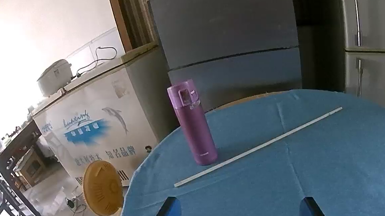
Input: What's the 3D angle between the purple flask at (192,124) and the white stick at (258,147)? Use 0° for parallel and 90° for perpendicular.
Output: 88°
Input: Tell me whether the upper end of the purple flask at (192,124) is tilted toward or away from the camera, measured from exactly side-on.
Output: toward the camera
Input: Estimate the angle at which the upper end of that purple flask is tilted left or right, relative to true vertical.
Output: left by 2°
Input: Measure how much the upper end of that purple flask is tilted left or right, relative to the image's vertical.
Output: left by 22°
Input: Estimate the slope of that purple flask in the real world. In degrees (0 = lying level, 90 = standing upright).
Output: 88°
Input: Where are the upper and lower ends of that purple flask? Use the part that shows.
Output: (177,83) and (209,164)
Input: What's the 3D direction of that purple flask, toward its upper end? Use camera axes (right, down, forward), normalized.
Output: (-0.32, -0.85, -0.42)
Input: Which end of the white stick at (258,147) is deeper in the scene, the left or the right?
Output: the right end
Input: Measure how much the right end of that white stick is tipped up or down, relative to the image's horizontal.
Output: up by 25°
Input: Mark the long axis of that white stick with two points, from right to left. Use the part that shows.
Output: (342,107) and (174,186)
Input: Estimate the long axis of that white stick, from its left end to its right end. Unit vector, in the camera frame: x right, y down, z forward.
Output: (0.92, -0.37, 0.10)
